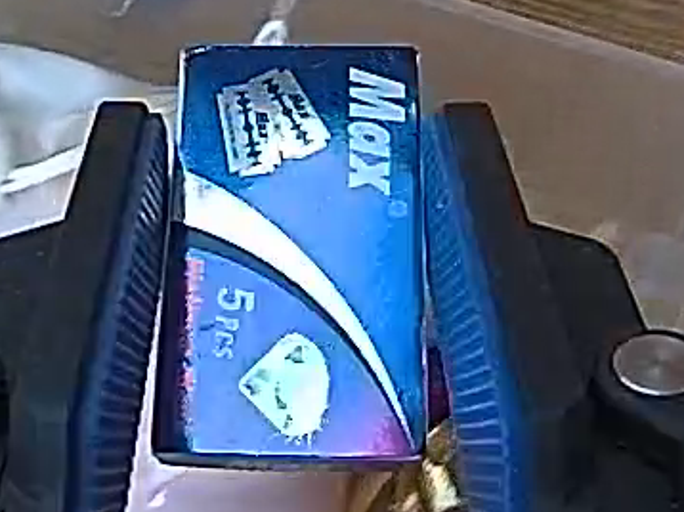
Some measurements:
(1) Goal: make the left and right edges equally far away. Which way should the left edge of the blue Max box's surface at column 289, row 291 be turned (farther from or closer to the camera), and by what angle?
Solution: 0 degrees
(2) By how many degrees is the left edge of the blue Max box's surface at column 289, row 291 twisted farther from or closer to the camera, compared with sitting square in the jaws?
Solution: 0 degrees
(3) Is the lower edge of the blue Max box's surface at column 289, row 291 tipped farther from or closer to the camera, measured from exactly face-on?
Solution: closer to the camera
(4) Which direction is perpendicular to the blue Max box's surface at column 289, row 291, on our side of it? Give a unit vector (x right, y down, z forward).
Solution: [0.04, -0.33, -0.94]
